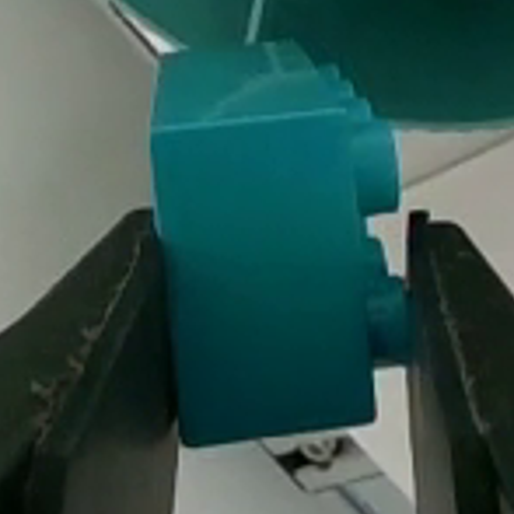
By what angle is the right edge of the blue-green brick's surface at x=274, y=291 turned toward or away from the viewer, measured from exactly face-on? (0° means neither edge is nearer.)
2° toward the viewer

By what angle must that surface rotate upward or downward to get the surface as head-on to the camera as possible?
turn it 15° upward

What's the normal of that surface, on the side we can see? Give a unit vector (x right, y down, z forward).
(-0.05, 0.24, -0.97)

